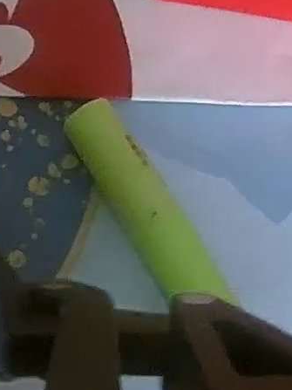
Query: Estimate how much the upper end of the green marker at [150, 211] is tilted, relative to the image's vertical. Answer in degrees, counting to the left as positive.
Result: 33
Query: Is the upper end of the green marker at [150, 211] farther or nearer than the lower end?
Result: farther
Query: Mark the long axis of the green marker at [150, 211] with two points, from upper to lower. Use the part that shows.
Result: [80, 107] and [215, 317]
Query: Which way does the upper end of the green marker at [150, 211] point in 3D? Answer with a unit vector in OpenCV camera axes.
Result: [-0.54, -0.80, 0.27]
